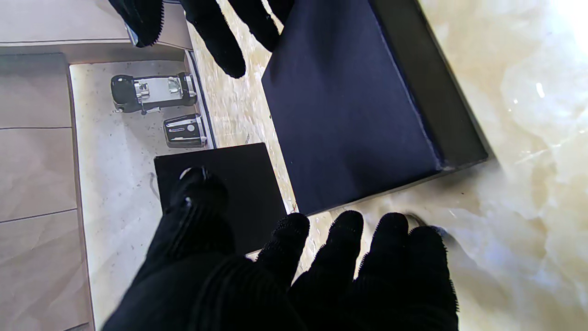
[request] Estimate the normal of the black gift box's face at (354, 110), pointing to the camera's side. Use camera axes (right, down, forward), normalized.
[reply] (-0.88, 0.16, -0.45)
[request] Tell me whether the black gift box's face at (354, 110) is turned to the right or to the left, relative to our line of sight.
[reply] Left
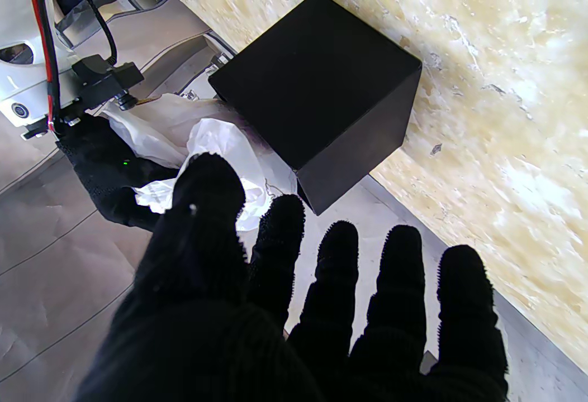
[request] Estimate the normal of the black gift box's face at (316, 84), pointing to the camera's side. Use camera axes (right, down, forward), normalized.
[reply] (-0.19, -0.30, -0.93)
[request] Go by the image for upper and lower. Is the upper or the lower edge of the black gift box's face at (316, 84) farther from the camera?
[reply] Upper
